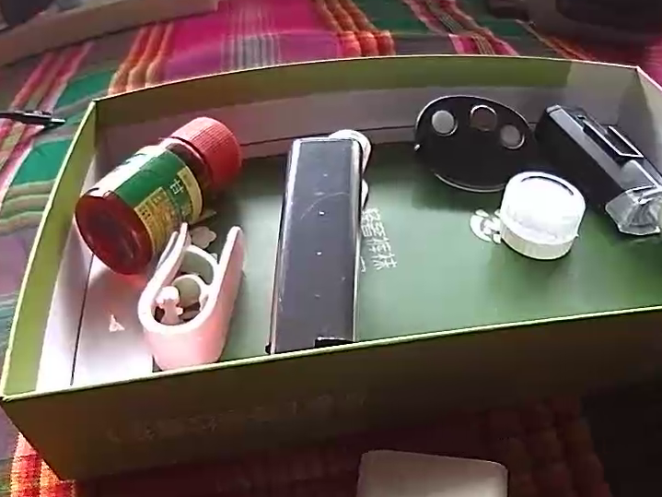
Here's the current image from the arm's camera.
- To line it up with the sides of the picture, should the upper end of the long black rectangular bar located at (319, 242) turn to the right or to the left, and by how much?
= turn it left by 4 degrees
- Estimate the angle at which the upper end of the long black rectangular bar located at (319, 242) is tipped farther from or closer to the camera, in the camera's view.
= farther by 33 degrees
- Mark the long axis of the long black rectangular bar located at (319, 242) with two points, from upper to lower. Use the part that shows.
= (328, 128) and (312, 357)
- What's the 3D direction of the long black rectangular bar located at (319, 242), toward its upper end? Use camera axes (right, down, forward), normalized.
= [0.04, -0.86, 0.51]
